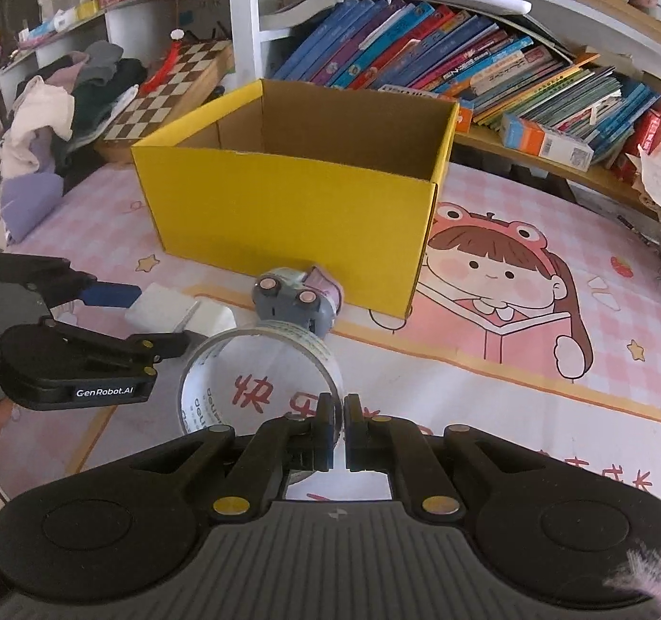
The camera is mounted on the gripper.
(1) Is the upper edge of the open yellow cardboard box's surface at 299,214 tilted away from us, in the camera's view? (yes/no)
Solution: No
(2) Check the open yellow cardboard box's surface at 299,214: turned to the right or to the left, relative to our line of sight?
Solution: Left
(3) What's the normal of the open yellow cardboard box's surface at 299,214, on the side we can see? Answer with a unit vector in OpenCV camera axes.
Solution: (-0.35, 0.72, -0.60)
